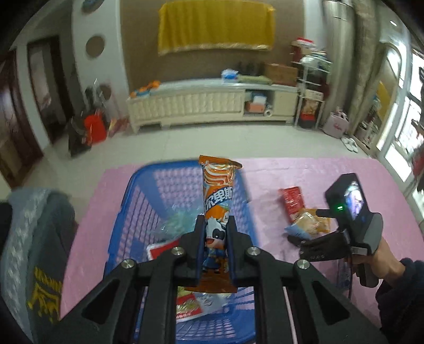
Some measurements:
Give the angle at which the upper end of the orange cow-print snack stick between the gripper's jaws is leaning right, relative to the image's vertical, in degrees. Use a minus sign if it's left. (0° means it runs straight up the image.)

2

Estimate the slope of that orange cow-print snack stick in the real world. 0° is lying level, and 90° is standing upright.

26 degrees

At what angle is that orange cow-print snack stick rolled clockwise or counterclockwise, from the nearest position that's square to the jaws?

3 degrees clockwise

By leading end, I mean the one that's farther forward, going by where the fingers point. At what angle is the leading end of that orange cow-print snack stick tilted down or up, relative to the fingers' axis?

55 degrees up

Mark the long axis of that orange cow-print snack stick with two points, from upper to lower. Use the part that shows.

<219, 155> and <214, 293>

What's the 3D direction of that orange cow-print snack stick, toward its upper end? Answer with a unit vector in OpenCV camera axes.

[0.04, -0.93, 0.37]

